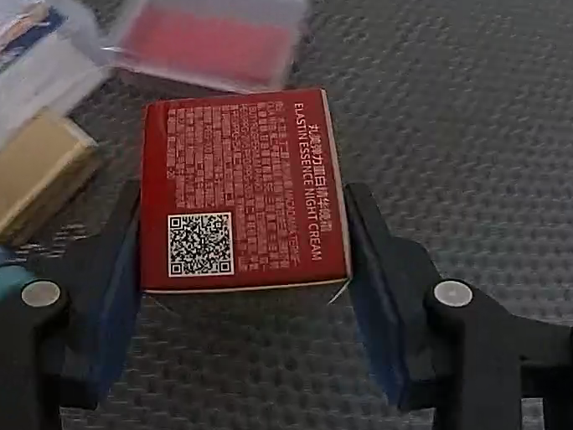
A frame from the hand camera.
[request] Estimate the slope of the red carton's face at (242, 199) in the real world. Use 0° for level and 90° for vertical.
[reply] 4°
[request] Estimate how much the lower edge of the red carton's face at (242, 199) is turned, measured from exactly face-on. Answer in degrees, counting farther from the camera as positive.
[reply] -22
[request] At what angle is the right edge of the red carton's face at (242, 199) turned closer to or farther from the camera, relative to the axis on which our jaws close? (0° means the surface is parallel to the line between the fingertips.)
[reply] 6° closer to the camera
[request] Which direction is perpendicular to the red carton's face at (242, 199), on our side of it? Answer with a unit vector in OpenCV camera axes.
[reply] [-0.03, -0.34, -0.94]
